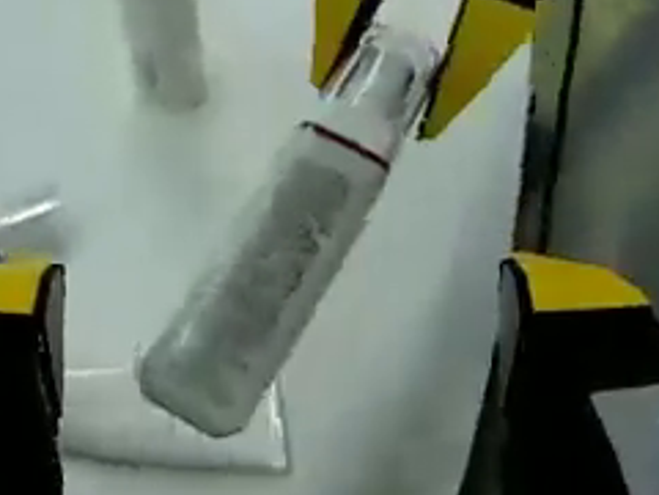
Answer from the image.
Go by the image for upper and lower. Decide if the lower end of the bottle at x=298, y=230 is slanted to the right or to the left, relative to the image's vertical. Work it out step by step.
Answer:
Ends: lower x=180, y=418; upper x=405, y=32
Result: left
